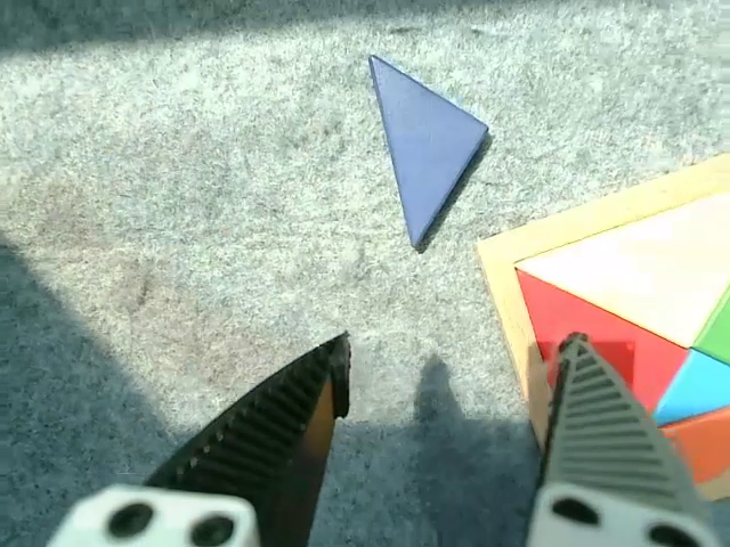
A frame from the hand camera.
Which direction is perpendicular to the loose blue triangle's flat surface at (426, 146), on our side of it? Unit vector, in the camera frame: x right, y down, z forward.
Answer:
(-0.05, 0.17, -0.98)
